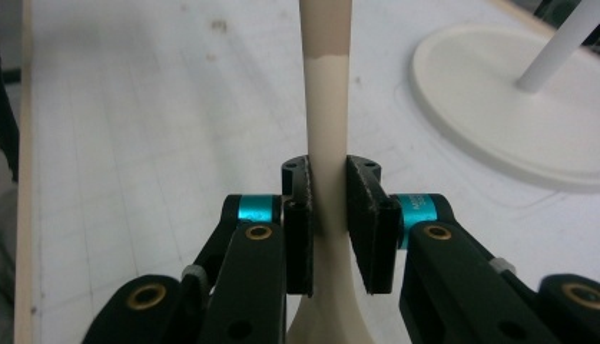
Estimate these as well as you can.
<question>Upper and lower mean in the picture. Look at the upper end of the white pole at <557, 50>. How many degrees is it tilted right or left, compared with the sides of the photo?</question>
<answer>39 degrees right</answer>
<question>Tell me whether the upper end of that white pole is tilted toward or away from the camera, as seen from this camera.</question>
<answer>toward</answer>
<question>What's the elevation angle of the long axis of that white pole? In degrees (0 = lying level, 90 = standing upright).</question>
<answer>88 degrees</answer>
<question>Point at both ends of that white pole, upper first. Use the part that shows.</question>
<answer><598, 0> and <525, 91></answer>
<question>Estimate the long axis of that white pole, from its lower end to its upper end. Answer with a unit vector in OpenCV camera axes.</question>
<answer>x=0.06, y=-0.60, z=-0.79</answer>
